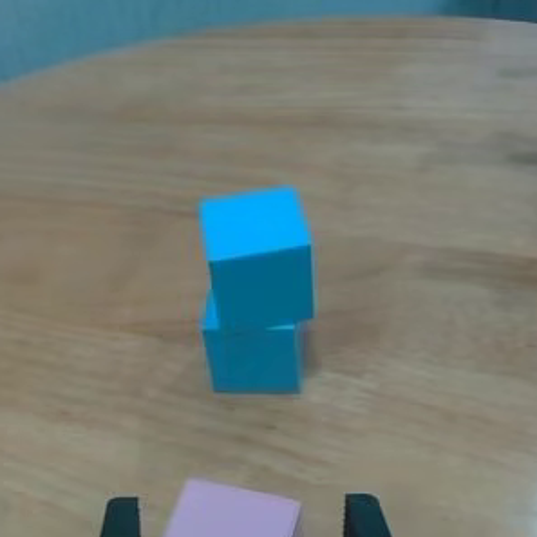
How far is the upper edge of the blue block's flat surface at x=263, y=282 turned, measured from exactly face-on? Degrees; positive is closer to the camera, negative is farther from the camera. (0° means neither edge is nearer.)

39

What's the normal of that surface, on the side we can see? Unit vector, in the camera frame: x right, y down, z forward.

(0.17, 0.61, -0.77)

